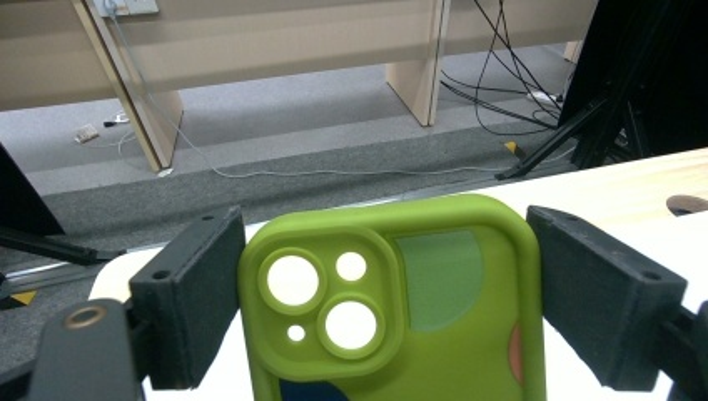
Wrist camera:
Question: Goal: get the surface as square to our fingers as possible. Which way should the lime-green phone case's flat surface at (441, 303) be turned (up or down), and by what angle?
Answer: Turn it 12 degrees down

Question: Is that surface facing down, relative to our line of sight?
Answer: Yes

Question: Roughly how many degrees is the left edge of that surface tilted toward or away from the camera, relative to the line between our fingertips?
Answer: 1 degree toward

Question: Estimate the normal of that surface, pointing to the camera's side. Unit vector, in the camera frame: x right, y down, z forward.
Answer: x=0.02, y=0.10, z=-0.99

